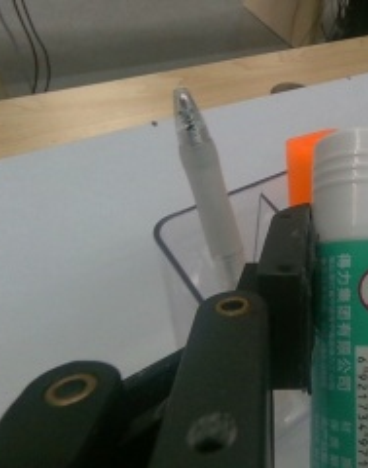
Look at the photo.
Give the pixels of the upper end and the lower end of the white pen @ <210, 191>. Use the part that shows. <177, 88> and <241, 286>
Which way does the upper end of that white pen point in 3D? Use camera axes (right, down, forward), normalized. x=-0.31, y=-0.87, z=-0.39
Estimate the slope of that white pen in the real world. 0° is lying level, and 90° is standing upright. 62 degrees
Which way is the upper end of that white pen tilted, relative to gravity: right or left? Left
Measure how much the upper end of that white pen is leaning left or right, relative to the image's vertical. 18 degrees left
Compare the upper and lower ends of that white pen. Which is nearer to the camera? The upper end
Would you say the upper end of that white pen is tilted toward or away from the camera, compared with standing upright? Away from the camera
